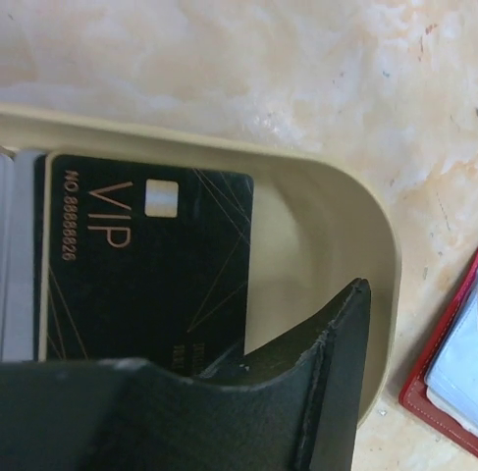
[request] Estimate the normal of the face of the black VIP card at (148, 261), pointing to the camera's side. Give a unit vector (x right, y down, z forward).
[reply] [0.27, 0.10, -0.96]
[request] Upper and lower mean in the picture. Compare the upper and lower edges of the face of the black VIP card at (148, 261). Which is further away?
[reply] the lower edge
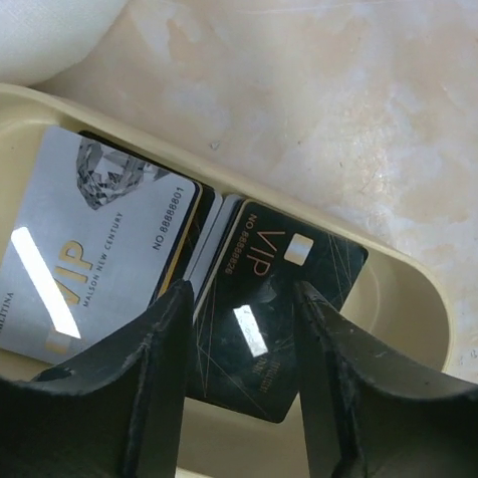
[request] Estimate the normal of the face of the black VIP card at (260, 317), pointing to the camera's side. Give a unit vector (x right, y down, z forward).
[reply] [0.11, 0.26, -0.96]
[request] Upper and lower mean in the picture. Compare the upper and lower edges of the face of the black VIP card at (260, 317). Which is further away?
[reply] the lower edge
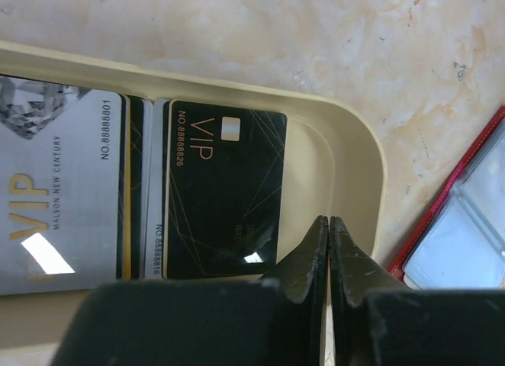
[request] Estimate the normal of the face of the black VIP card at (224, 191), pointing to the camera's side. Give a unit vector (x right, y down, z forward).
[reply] [0.20, 0.15, -0.97]
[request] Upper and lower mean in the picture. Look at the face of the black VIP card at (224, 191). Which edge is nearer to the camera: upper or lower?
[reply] the upper edge
